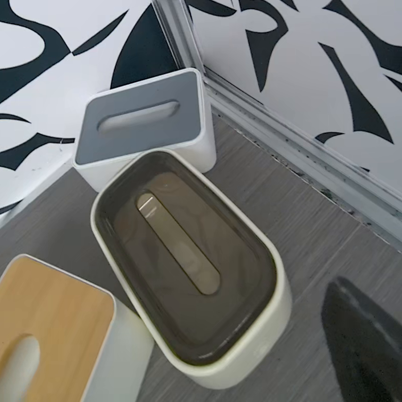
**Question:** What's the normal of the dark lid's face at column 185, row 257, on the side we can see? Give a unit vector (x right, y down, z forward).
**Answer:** [-0.31, -0.43, -0.85]

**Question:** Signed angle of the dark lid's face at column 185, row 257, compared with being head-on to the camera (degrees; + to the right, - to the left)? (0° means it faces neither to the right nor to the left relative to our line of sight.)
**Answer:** -21

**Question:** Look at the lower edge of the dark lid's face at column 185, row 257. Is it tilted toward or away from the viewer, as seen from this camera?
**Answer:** toward

